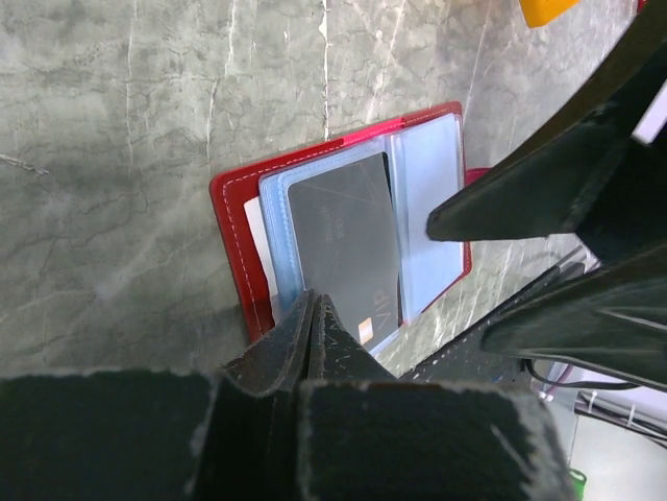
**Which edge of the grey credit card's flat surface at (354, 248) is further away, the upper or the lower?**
The lower edge.

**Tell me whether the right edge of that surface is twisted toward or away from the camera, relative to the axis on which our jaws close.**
Away from the camera.

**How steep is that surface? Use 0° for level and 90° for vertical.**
3°.

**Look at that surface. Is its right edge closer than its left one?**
No.

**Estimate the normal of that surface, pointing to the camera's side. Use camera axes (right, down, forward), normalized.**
[0.70, 0.16, -0.70]

